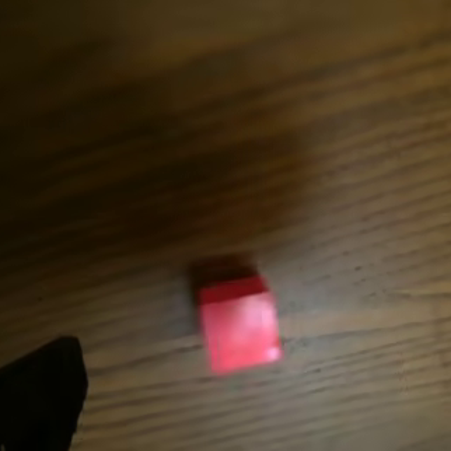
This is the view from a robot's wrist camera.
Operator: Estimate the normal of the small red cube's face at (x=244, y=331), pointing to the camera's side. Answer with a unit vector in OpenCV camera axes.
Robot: (0.03, 0.15, -0.99)
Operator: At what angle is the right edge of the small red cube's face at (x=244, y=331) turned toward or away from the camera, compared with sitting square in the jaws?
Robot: away by 14 degrees
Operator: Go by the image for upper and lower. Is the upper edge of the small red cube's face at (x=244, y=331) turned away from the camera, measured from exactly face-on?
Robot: no
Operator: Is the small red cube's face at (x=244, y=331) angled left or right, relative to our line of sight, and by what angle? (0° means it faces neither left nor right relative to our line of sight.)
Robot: right by 4 degrees
